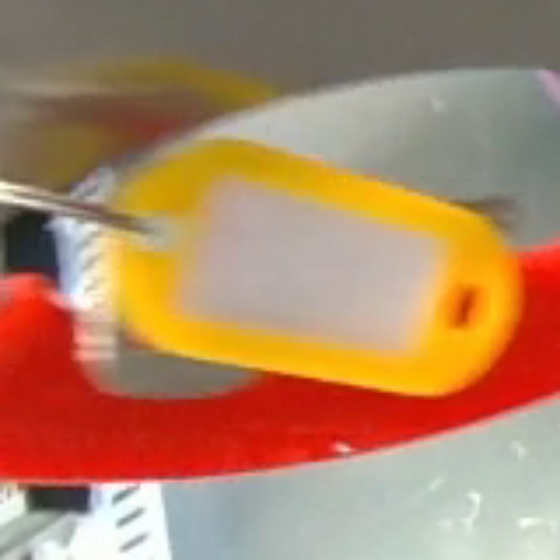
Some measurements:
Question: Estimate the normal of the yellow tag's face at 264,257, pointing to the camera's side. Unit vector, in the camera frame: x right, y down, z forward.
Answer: (0.45, 0.26, -0.85)

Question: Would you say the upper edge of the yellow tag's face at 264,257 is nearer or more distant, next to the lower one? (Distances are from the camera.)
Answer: Nearer.

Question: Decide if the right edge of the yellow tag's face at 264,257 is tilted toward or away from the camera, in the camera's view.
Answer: Away.

